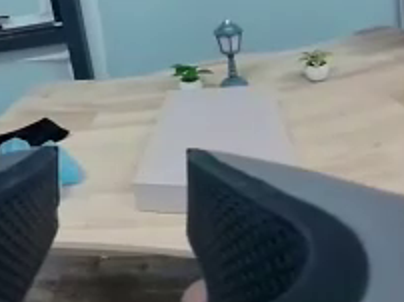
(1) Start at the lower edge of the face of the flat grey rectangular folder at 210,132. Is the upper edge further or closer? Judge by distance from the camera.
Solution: Further
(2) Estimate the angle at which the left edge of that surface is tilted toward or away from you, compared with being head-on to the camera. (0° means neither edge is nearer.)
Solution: 8° away from me
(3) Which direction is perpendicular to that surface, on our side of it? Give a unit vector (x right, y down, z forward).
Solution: [-0.07, -0.82, -0.56]
